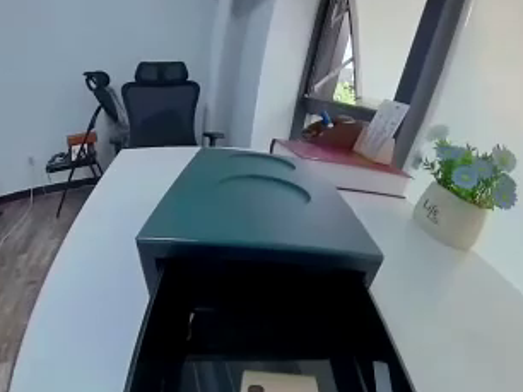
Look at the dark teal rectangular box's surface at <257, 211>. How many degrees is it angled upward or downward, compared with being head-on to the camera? 66 degrees upward
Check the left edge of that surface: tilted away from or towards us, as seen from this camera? towards us
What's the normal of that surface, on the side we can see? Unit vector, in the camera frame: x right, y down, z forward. [0.11, -0.93, -0.34]
